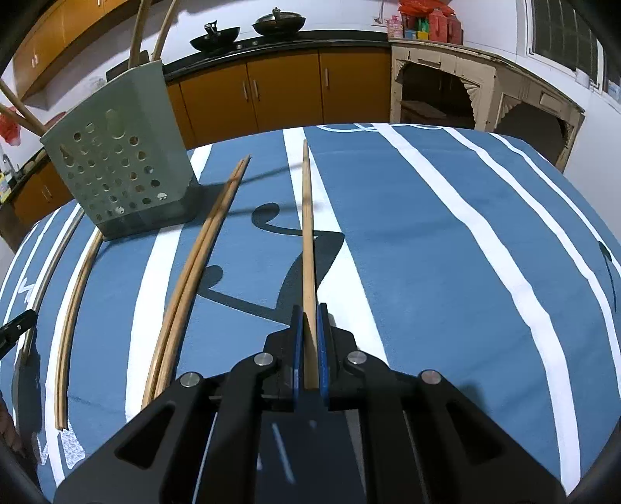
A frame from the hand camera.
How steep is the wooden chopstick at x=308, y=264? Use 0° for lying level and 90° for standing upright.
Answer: 2°
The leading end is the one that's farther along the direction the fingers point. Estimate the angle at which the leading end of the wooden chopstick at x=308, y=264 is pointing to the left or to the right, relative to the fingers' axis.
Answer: left by 2°
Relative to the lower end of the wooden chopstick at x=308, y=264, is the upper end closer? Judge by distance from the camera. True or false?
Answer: false
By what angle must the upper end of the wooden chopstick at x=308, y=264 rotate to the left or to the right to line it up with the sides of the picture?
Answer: turn it right by 1°
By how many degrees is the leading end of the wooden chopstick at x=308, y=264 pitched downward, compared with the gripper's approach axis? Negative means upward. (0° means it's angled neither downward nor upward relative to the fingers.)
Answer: -33
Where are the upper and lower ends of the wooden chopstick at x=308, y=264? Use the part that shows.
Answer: x=305, y=139 and x=312, y=388
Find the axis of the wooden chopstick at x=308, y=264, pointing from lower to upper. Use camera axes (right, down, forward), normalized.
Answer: x=-0.02, y=-0.74, z=0.67
